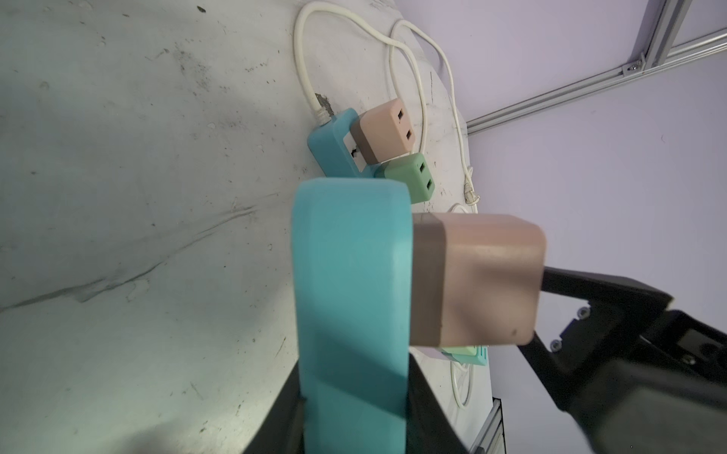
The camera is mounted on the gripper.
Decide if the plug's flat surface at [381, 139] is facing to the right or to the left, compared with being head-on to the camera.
left
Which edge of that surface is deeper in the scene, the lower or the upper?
lower
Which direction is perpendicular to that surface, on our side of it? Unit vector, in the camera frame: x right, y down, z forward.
x=-0.38, y=0.69, z=-0.62
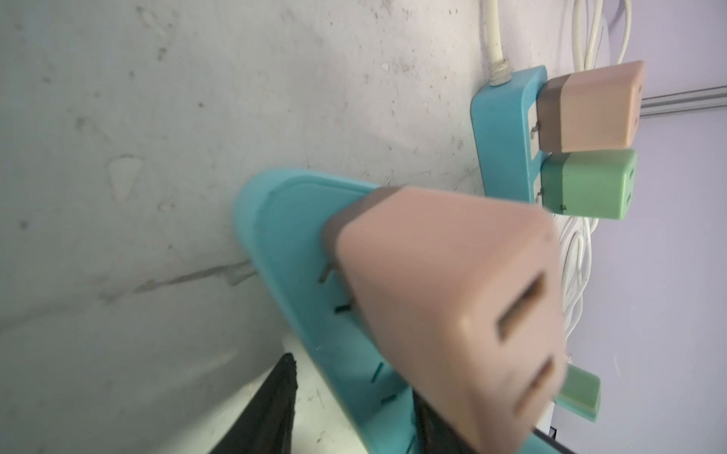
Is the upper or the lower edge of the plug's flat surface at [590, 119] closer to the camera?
upper
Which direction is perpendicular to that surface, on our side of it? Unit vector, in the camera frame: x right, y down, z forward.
x=-0.64, y=0.64, z=-0.43
